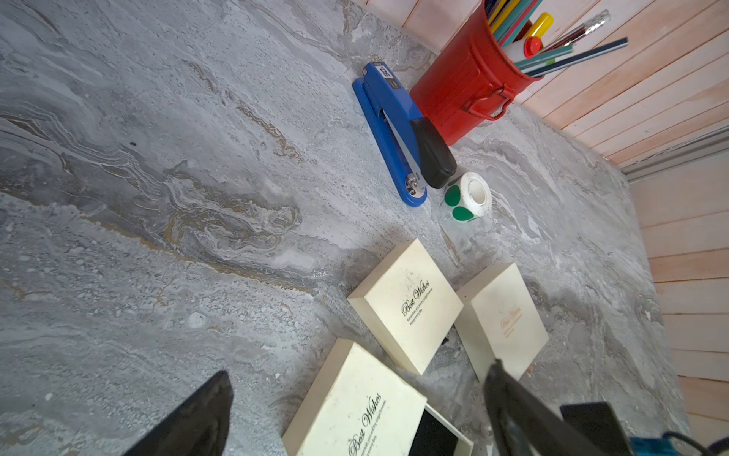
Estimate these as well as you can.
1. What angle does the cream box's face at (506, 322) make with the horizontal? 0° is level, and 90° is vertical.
0°
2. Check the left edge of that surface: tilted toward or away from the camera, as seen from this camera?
toward
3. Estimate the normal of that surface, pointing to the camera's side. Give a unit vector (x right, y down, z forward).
x=0.46, y=-0.26, z=-0.85
